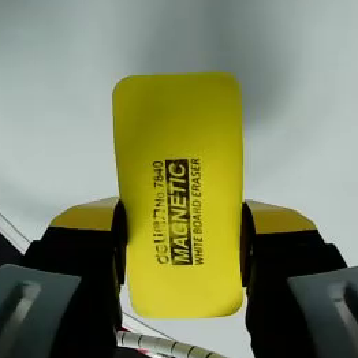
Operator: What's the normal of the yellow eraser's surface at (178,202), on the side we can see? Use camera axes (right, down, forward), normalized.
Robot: [-0.06, 0.21, -0.98]
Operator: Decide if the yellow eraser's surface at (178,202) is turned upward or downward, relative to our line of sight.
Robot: down
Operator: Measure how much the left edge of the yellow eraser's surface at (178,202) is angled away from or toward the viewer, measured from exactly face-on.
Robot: away by 4°
